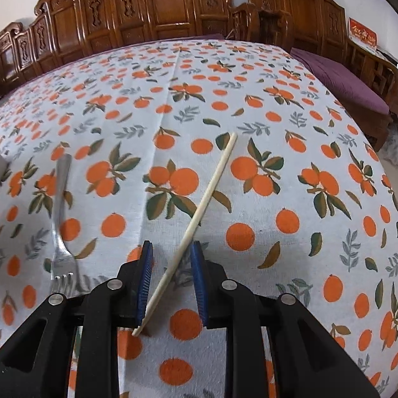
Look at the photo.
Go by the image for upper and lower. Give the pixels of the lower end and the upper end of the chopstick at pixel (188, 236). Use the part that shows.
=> (134, 336) and (235, 132)
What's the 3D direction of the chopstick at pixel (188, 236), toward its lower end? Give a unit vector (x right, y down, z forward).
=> x=-0.39, y=0.79, z=-0.48
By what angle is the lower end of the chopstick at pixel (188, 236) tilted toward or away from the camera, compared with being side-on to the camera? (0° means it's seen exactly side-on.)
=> toward the camera by 25 deg
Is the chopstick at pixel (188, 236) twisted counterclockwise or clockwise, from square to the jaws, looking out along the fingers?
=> clockwise
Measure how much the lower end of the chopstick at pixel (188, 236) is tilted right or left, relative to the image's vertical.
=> left by 26 deg
